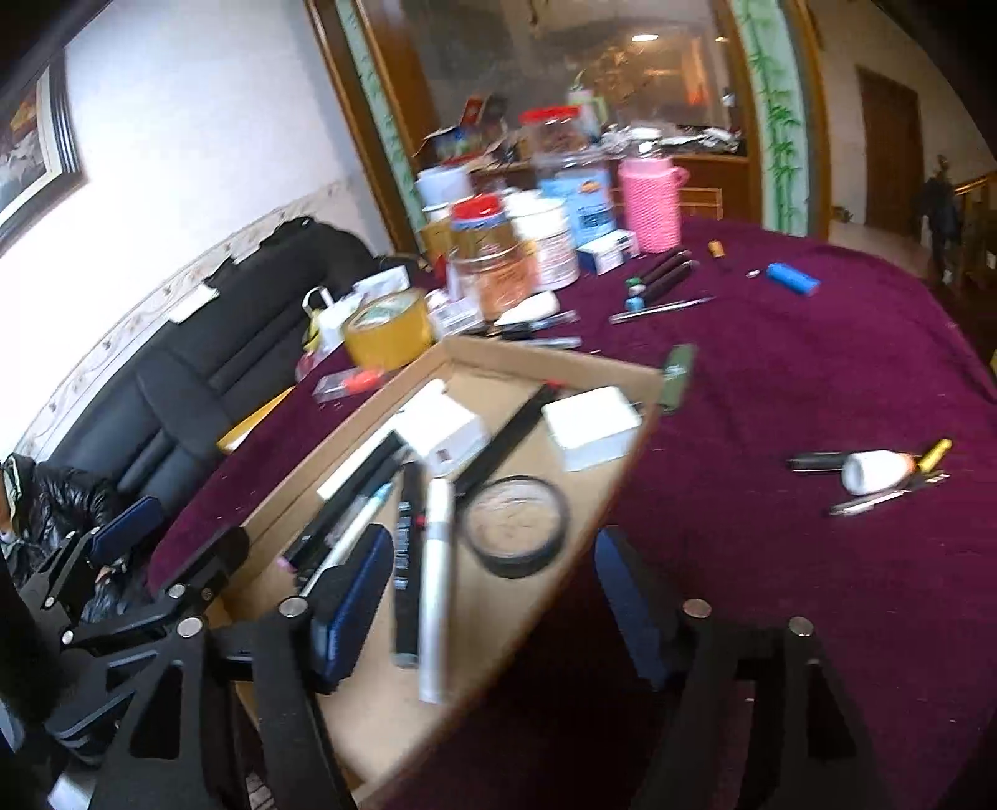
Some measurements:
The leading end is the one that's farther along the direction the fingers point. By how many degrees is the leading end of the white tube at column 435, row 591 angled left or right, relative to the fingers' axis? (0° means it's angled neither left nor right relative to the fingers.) left by 2 deg
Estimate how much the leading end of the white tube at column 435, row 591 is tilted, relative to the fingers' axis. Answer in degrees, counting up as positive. 35
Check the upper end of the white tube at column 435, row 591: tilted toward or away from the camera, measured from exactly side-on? away from the camera
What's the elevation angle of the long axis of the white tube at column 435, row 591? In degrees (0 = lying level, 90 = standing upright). 6 deg
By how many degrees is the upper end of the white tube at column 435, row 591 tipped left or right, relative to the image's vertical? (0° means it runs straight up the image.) right by 2 deg
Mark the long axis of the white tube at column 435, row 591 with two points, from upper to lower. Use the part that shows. column 440, row 478 and column 432, row 703
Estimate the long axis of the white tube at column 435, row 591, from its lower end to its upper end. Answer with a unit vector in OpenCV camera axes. (-0.03, -0.72, 0.69)
